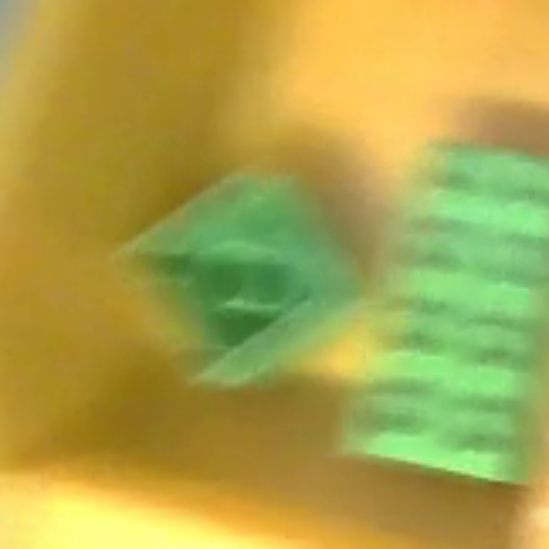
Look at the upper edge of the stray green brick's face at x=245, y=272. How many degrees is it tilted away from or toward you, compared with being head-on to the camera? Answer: Away from me by 6°
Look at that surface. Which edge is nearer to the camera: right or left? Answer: The right edge
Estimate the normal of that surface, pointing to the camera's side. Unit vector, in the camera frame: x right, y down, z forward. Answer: x=-0.29, y=-0.10, z=-0.95
